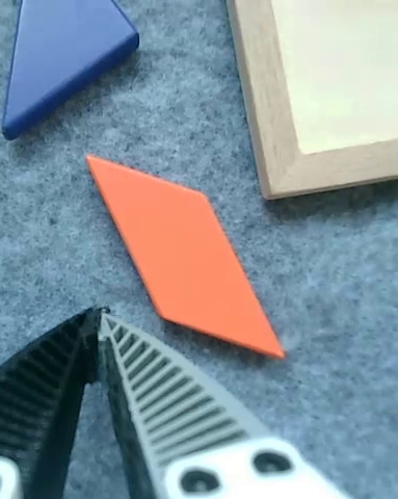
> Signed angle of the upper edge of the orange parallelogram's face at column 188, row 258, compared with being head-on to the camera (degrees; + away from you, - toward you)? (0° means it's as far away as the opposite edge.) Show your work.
Normal (right, down, forward): [0.12, -0.05, -0.99]
Result: 2
